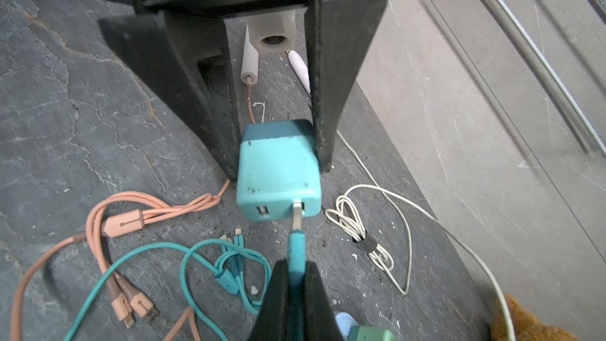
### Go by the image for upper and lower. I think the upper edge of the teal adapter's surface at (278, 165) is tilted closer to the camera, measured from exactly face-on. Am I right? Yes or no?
no

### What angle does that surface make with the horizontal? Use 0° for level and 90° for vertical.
39°

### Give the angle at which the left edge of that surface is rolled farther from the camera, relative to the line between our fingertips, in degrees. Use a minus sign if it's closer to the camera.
1

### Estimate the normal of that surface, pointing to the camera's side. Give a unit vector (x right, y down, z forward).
[0.00, -0.46, -0.89]

